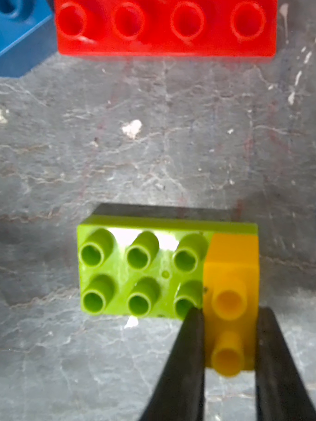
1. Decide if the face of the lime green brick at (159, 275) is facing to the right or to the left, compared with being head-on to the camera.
left
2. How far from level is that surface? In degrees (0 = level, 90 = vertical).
5 deg
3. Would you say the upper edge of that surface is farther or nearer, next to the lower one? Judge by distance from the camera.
nearer
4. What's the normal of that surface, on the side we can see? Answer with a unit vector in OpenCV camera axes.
x=-0.31, y=0.25, z=-0.92
